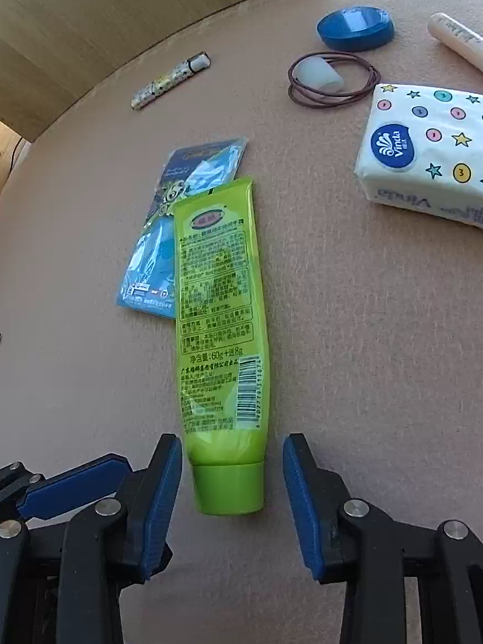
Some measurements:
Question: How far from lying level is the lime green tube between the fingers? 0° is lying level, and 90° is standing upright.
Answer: 4 deg

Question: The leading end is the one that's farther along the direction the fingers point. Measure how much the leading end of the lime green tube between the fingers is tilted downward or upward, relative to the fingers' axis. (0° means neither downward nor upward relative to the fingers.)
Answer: upward by 59 deg

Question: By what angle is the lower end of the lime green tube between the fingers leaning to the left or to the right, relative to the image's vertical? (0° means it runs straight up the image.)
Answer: to the right by 3 deg

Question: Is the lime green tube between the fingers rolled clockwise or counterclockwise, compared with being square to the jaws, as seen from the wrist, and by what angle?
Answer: counterclockwise by 4 deg

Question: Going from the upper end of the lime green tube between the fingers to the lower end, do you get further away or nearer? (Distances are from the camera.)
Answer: nearer

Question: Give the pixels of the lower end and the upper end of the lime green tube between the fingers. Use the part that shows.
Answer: column 232, row 515 and column 212, row 178

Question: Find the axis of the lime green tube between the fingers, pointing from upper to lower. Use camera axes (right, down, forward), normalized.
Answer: x=0.07, y=0.93, z=-0.37

